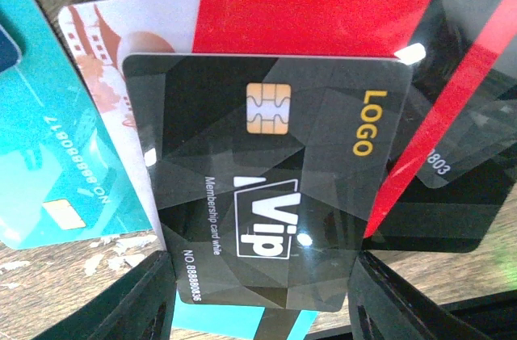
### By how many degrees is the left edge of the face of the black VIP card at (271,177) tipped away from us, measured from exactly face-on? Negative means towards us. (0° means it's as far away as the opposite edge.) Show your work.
Normal (right, down, forward): (-0.03, 0.60, -0.80)
Result: 0

